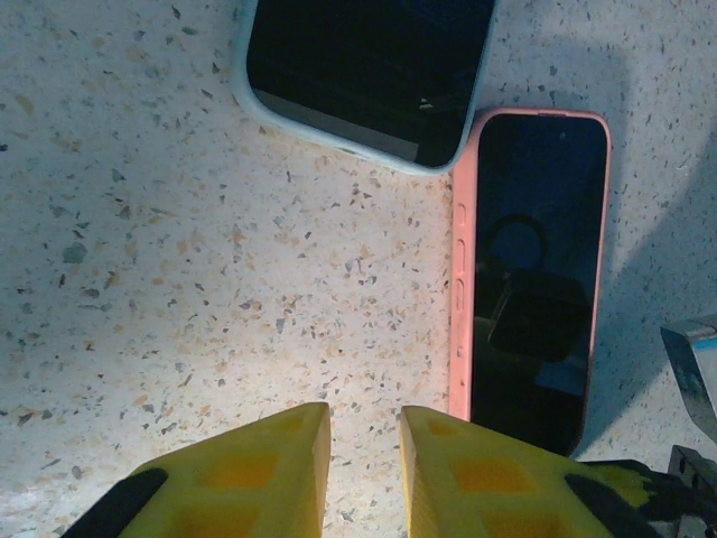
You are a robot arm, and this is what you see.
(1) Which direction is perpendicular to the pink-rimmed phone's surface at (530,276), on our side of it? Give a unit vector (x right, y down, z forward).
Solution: [0.43, 0.16, -0.89]
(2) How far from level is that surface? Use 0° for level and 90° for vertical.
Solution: 4°
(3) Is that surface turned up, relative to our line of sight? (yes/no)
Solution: no
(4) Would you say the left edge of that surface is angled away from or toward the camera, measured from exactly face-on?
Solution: toward
